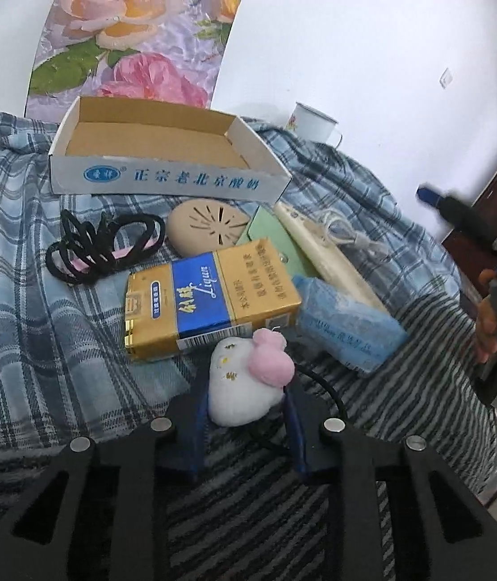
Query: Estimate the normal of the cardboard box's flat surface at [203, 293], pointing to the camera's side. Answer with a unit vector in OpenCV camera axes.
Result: x=-0.05, y=-0.64, z=-0.77
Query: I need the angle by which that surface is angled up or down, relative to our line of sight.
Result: 40 degrees up.
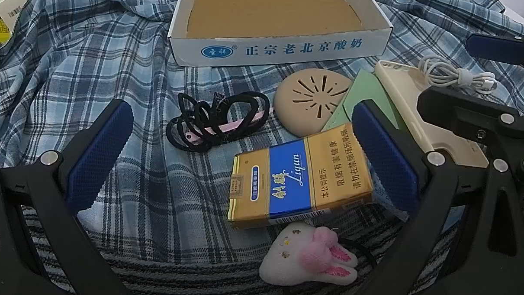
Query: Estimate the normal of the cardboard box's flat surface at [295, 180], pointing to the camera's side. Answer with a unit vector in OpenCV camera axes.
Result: x=-0.37, y=-0.54, z=-0.76
